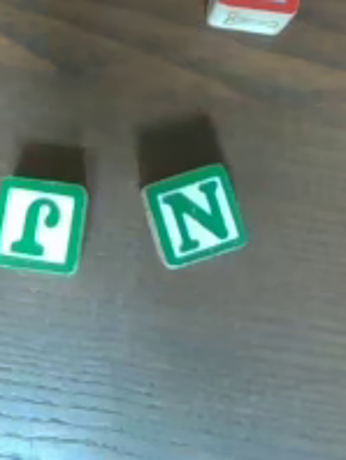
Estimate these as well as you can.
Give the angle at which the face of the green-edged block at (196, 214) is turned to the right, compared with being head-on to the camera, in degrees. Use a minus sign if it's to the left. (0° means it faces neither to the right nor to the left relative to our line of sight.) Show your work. Normal (right, down, forward): [0.07, 0.02, -1.00]
Result: 6
